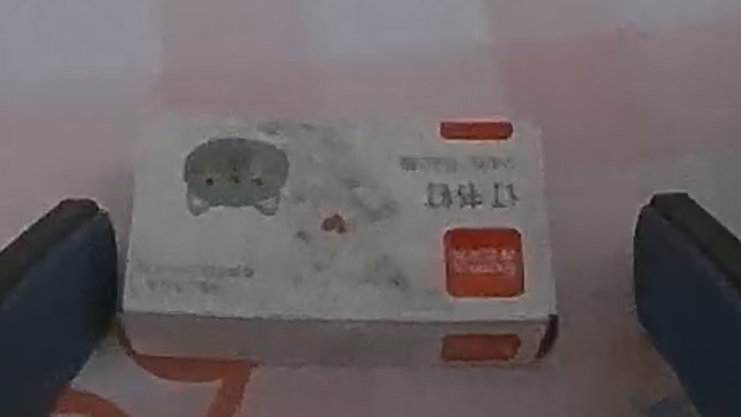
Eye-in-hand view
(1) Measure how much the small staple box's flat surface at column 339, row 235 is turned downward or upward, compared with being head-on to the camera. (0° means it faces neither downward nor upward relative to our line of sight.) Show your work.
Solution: Normal (right, down, forward): [-0.01, -0.41, -0.91]
Result: 23 degrees up.
